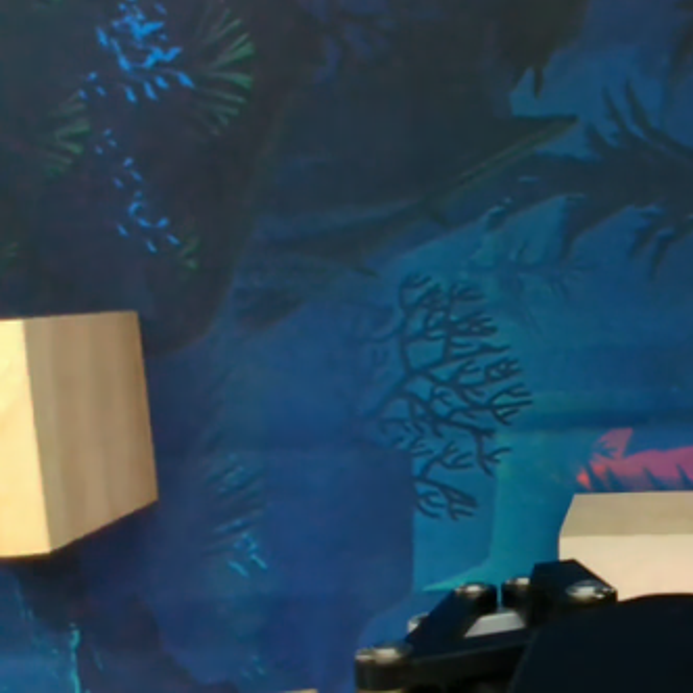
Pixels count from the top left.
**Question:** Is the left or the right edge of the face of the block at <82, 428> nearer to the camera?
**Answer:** left

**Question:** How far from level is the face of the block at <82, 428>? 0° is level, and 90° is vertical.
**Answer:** 89°

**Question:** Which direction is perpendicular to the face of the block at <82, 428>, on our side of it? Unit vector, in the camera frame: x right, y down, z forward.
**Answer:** (0.96, -0.08, -0.28)

